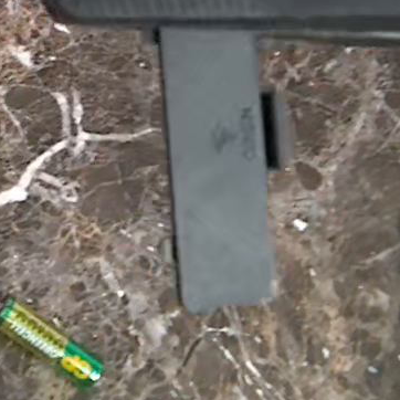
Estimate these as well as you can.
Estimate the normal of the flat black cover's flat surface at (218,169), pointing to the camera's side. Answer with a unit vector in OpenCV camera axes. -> (0.31, 0.15, -0.94)
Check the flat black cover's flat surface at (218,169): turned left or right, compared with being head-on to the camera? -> Right.
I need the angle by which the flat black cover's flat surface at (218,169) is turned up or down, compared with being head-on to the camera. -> 7° down.
